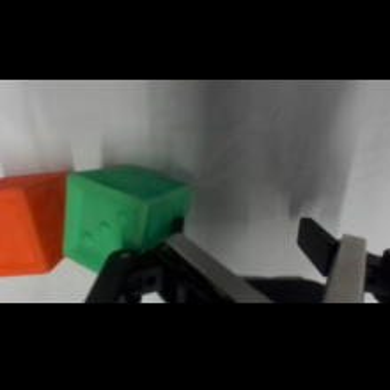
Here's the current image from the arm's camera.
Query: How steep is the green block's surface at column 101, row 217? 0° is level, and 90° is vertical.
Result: 19°
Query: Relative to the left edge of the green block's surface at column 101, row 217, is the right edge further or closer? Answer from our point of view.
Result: closer
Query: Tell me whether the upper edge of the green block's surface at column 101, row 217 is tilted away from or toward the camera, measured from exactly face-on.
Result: toward
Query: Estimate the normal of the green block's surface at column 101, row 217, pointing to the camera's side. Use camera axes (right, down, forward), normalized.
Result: (-0.33, 0.15, -0.93)
